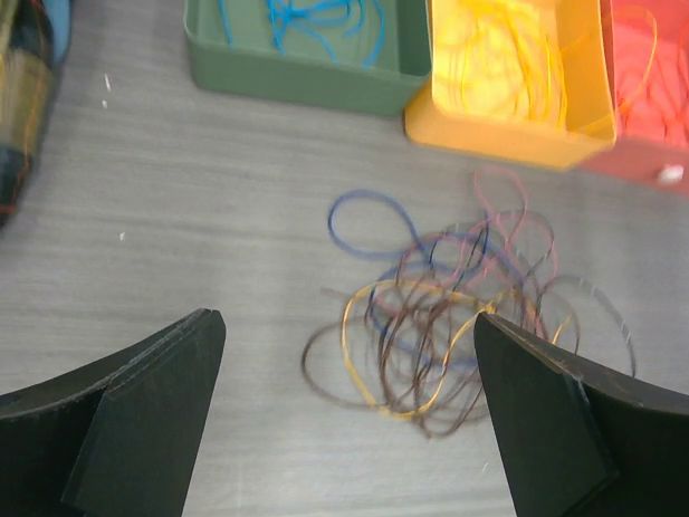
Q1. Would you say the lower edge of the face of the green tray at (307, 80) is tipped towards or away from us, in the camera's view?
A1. Away from us

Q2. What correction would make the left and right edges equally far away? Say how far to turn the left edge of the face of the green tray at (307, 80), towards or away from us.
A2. Turn it towards us by 3°

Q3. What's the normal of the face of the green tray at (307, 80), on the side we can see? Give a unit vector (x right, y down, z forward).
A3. (0.01, 0.98, -0.21)

